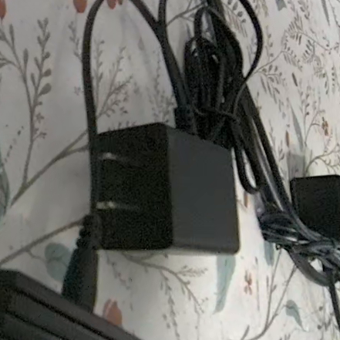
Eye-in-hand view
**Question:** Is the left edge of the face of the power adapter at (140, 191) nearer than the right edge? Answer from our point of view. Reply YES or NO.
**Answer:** NO

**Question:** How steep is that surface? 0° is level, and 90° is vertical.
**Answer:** 82 deg

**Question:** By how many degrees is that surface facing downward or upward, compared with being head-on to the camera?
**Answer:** 7 deg upward

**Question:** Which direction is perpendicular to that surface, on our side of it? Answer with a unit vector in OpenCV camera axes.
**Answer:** (-0.32, -0.14, -0.94)

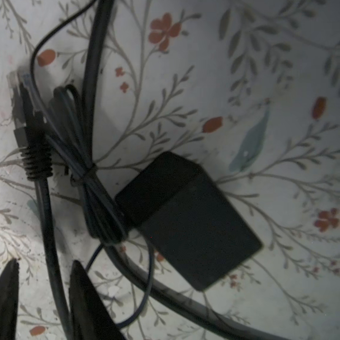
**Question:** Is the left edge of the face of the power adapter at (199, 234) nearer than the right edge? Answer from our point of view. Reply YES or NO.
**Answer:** YES

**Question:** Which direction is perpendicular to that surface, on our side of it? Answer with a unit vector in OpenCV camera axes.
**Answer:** (0.53, 0.32, -0.79)

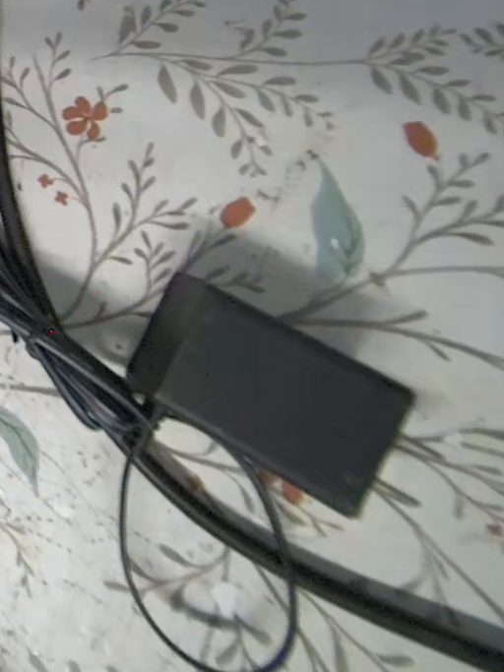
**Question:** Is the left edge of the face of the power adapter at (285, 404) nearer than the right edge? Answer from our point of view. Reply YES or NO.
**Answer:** YES

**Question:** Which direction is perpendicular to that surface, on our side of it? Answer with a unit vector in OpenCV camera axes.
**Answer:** (0.36, 0.15, -0.92)

